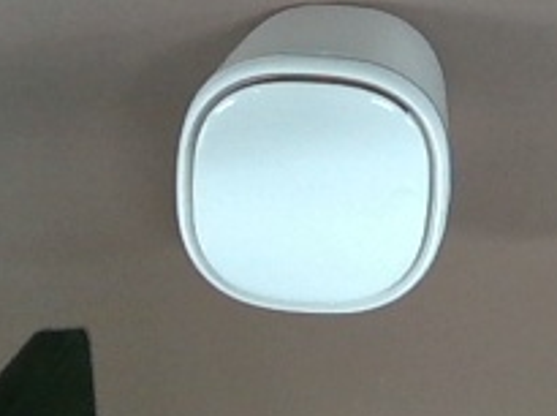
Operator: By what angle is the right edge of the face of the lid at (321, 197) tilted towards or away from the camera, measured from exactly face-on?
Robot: towards by 6°
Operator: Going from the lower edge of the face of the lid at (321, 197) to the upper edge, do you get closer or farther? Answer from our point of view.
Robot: closer
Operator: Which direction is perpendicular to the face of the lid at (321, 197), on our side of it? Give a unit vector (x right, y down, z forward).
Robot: x=-0.13, y=0.44, z=-0.89
